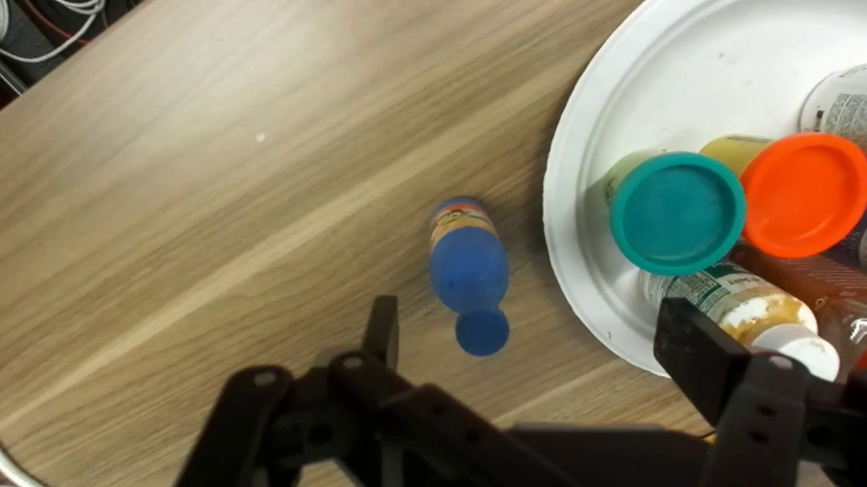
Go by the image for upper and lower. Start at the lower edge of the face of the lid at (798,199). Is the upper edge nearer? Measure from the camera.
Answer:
yep
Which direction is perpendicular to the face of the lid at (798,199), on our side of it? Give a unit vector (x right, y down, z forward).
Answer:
(0.04, 0.24, -0.97)
